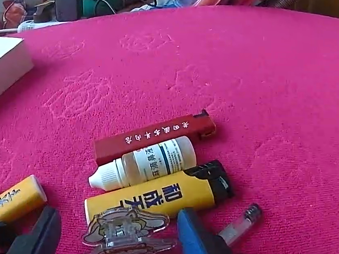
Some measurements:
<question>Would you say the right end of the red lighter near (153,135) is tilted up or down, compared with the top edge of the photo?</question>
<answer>Up</answer>
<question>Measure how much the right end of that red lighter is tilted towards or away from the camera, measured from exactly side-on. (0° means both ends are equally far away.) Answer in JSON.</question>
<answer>{"direction": "away", "degrees": 6}</answer>
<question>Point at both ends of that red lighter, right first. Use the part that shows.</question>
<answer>(213,118) and (93,153)</answer>
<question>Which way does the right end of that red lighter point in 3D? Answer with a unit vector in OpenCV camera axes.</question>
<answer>[0.95, -0.27, 0.18]</answer>
